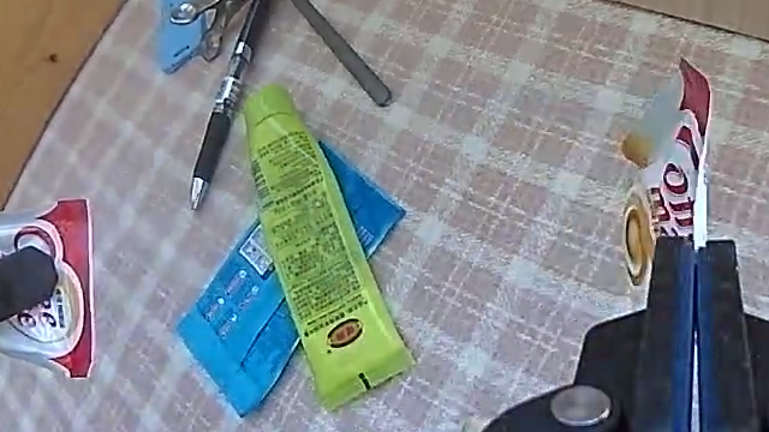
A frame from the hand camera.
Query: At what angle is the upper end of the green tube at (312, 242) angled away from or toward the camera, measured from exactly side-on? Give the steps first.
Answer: Ends: upper (264, 86); lower (373, 393)
Axis, lower to upper (right, down, forward): (-0.34, -0.84, 0.43)
Result: Away by 27°
